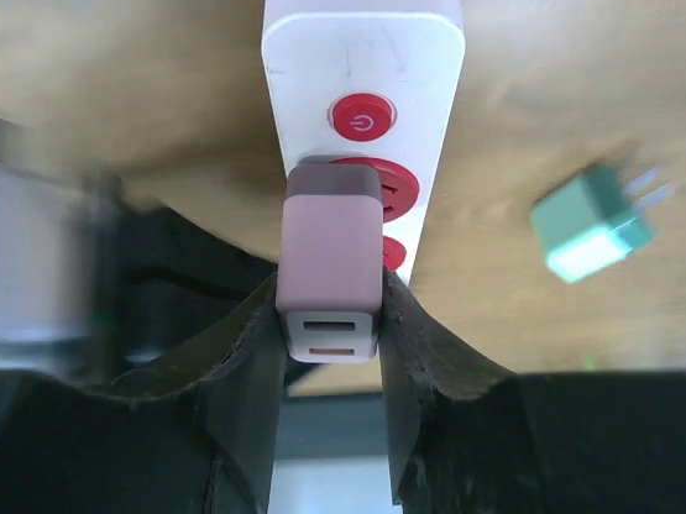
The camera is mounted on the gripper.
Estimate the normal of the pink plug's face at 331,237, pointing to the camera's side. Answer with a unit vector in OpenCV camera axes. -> [-0.07, -0.41, -0.91]
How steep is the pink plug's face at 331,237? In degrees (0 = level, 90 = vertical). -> 72°
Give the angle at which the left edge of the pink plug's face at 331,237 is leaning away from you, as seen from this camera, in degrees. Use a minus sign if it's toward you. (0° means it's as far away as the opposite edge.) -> 6
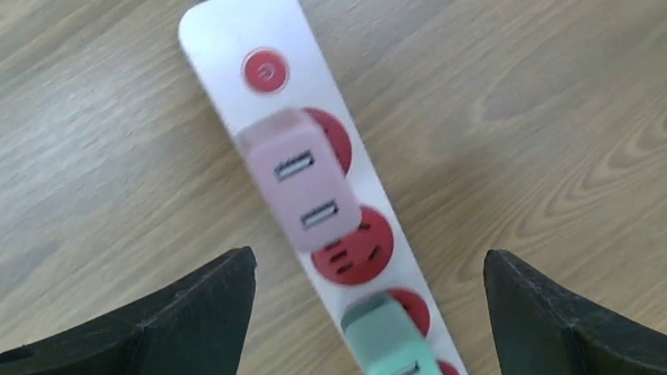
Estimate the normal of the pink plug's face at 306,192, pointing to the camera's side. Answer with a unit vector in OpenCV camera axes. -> [0.19, 0.21, -0.96]
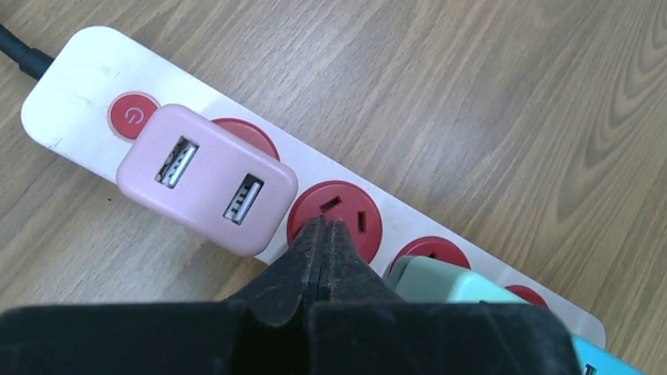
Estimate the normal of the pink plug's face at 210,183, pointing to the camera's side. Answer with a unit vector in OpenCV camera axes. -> [0.24, -0.05, -0.97]
